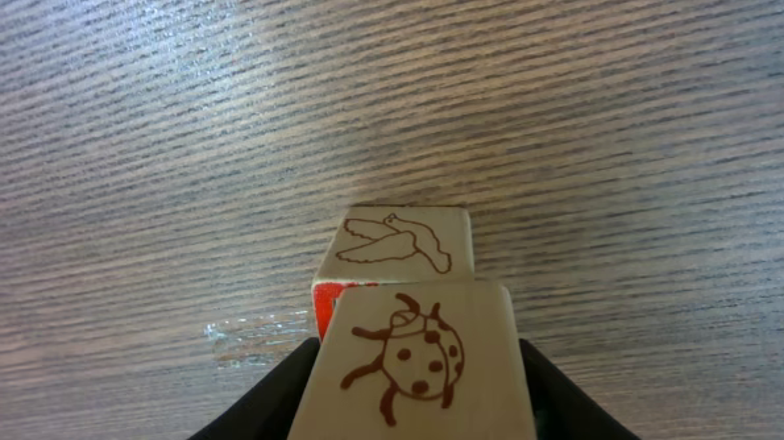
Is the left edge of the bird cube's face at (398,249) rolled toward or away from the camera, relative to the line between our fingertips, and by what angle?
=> 0°
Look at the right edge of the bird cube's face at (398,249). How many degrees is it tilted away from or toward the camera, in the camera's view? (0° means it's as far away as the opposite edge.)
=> 2° toward
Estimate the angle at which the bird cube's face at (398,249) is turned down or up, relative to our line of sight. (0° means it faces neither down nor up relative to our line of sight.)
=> 52° up
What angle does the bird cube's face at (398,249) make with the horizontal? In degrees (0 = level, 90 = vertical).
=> 85°
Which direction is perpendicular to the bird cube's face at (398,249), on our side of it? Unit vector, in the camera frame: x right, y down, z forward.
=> [-0.03, -0.83, -0.55]
